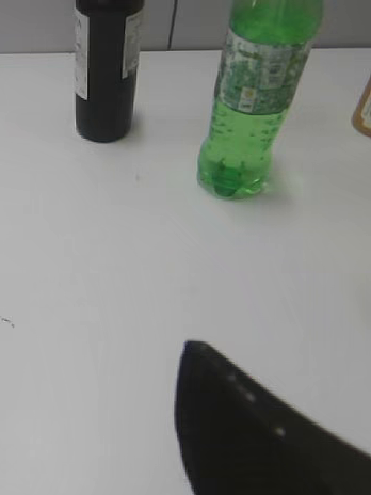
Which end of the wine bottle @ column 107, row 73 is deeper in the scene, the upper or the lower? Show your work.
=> Ends: upper column 109, row 0; lower column 104, row 141
Axis, lower to upper (right, down, forward): [0.14, -0.67, -0.73]
Result: The lower end
